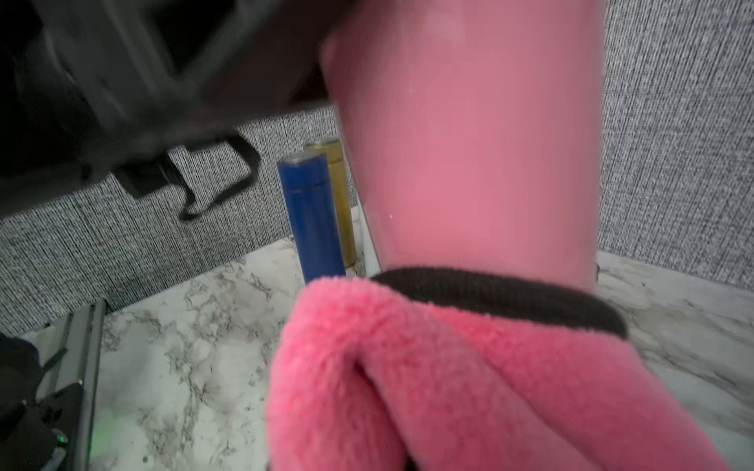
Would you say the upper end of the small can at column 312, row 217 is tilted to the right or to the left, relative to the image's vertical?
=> left
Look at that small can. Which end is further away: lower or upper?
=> lower
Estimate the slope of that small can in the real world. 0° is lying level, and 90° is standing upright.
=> 88°
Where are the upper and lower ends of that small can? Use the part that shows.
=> column 300, row 152 and column 323, row 280
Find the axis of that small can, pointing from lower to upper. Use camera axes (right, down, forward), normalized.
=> x=-0.07, y=-0.89, z=-0.46
